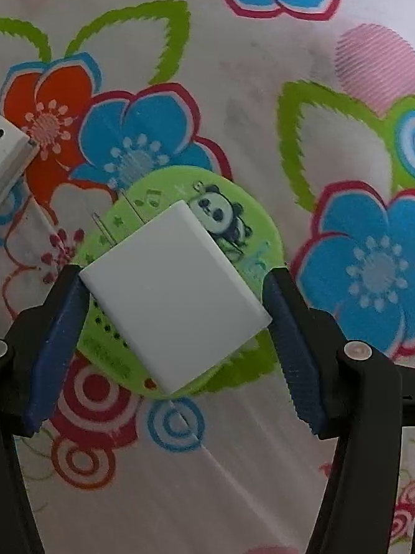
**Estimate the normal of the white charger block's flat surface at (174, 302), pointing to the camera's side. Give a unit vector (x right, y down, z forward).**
[0.00, -0.01, -1.00]

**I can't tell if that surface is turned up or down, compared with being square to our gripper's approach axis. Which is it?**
Up.

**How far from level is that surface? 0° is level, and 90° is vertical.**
0°.

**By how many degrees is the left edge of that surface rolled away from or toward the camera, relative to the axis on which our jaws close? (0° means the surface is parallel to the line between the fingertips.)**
5° away.

